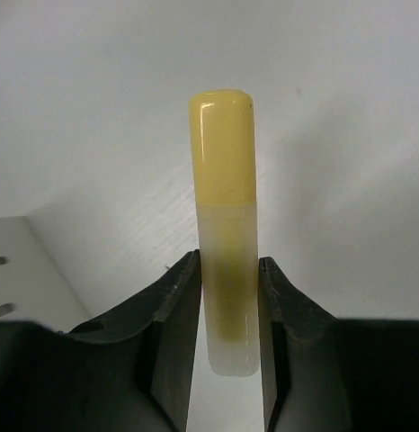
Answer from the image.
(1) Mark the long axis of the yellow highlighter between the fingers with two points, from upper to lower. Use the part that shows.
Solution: x=224, y=90 and x=233, y=376
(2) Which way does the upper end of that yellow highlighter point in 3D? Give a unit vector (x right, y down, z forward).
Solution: [-0.04, -0.97, -0.26]
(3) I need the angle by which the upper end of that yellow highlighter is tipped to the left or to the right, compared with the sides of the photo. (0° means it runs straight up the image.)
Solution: 2° left
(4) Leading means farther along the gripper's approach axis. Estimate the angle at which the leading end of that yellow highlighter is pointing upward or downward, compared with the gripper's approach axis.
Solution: 55° up
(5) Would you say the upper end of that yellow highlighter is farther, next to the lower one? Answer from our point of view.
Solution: no
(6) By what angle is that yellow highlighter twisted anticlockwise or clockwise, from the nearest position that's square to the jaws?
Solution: 1° anticlockwise
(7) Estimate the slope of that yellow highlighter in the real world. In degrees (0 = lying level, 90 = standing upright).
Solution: 9°
